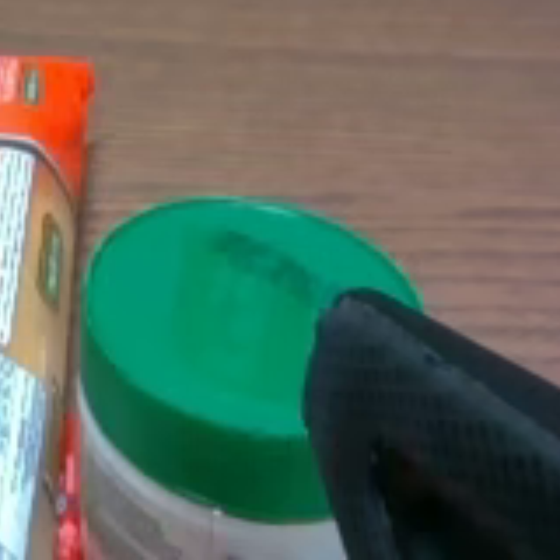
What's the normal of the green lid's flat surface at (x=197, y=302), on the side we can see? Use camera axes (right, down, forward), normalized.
[0.09, -0.72, -0.69]

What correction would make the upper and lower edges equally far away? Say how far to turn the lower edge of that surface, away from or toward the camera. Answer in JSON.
{"turn": "away", "degrees": 45}

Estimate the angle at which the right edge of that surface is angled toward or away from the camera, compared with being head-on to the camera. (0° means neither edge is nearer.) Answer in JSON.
{"direction": "away", "degrees": 5}

